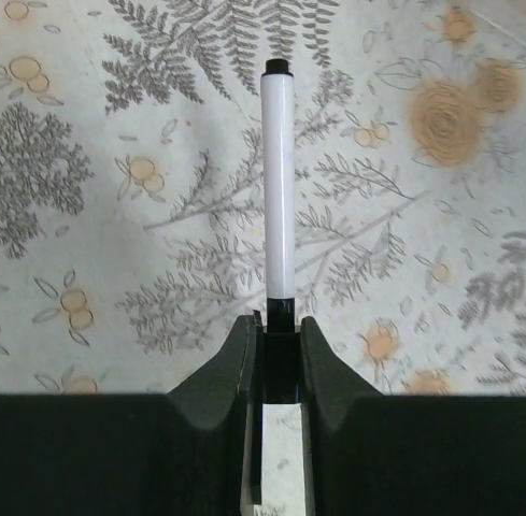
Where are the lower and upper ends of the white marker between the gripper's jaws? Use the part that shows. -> (280, 332) and (276, 59)
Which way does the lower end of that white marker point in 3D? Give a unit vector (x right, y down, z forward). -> [0.02, 1.00, 0.06]
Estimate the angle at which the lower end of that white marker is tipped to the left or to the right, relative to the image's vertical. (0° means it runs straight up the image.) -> to the right by 1°
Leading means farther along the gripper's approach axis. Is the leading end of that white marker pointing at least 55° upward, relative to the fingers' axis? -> nope
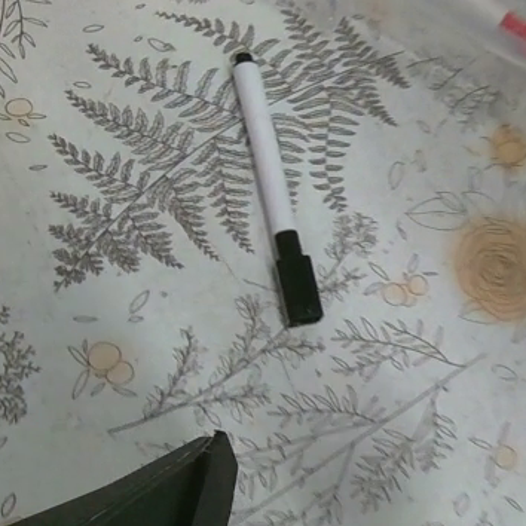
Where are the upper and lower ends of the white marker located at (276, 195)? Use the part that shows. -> (241, 52) and (307, 324)
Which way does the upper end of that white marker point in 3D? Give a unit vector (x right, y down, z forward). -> [-0.20, -0.92, 0.34]
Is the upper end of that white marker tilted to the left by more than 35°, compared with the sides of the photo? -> nope
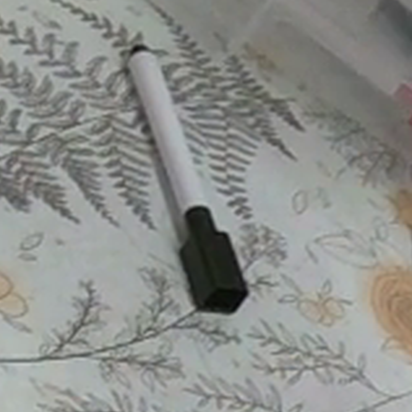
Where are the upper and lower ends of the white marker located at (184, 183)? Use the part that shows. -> (137, 45) and (228, 312)
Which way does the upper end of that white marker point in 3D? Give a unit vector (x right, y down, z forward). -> [-0.24, -0.73, 0.64]
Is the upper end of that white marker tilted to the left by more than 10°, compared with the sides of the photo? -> yep
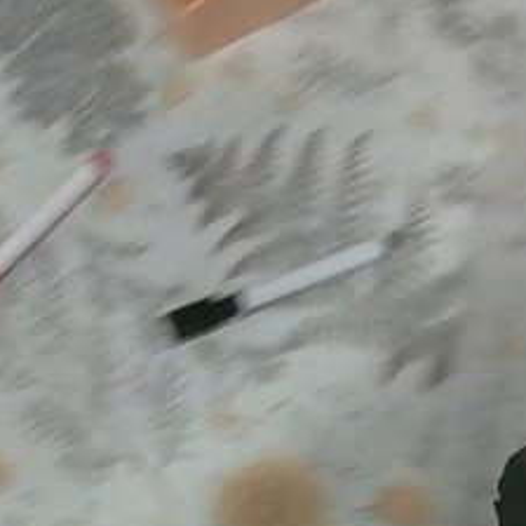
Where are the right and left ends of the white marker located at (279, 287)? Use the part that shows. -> (392, 244) and (169, 329)
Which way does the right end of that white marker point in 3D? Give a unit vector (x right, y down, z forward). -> [0.92, -0.34, 0.20]
